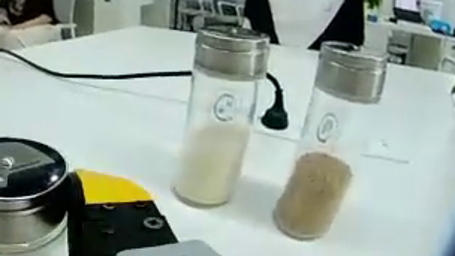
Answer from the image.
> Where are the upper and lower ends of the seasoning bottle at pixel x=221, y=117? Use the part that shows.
x=233, y=26 and x=197, y=205
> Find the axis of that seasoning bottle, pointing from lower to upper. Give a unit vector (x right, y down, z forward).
(0.17, -0.90, -0.39)
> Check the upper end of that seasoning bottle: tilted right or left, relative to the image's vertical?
Right
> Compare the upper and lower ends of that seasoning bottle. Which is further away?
The lower end
